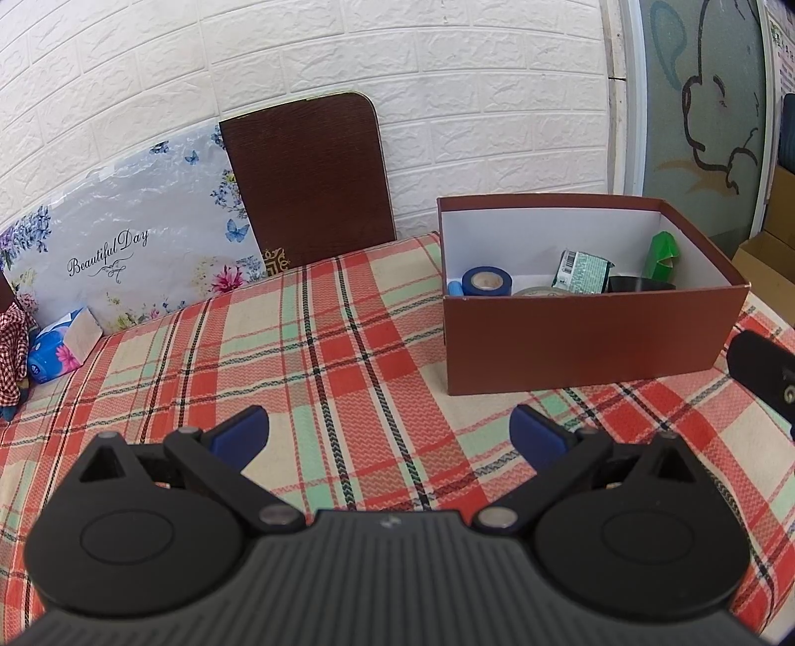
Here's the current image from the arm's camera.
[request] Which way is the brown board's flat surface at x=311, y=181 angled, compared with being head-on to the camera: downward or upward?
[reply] Downward.
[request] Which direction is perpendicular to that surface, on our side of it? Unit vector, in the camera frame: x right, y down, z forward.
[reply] [0.28, 0.51, -0.81]
